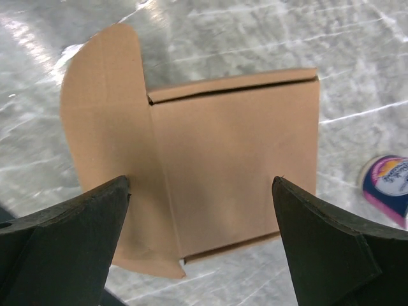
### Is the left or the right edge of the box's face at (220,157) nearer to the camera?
the left edge

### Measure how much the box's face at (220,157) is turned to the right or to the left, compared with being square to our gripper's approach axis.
to the right by 16 degrees

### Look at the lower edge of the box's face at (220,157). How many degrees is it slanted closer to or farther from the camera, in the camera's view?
farther from the camera by 18 degrees

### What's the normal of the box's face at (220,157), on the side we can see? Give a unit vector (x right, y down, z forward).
(0.21, 0.29, -0.94)

